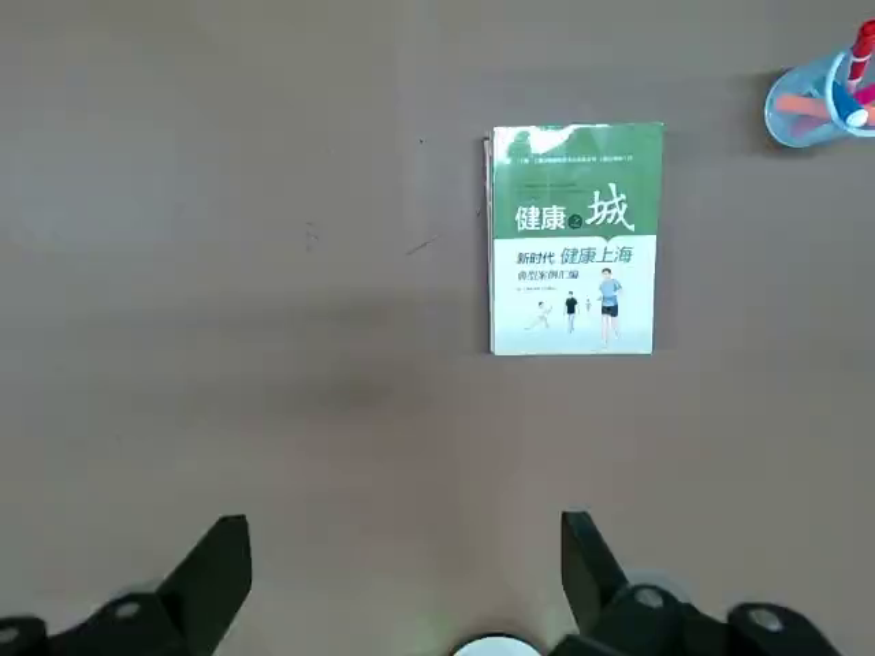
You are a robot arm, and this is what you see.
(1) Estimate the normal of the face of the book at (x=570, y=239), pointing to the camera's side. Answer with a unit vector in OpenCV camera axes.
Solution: x=-0.02, y=0.21, z=-0.98
